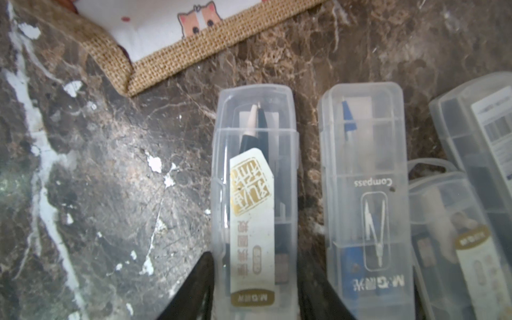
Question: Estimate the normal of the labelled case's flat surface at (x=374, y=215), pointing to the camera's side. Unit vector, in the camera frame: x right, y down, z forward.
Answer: (-0.01, -0.01, -1.00)

